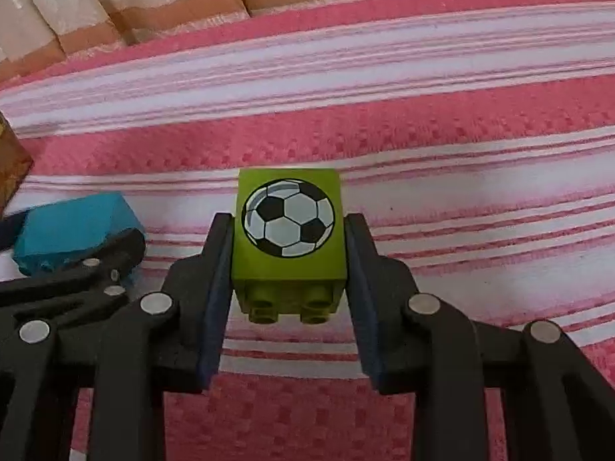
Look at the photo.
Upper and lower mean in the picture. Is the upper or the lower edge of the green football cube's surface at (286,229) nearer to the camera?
lower

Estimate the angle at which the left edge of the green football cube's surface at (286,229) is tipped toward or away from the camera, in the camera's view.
away by 2°

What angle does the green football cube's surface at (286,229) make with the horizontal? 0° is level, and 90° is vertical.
15°

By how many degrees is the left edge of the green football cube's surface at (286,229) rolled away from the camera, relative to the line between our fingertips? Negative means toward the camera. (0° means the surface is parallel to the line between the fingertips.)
2

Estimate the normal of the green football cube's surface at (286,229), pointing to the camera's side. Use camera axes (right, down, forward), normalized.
[0.01, -0.48, -0.88]

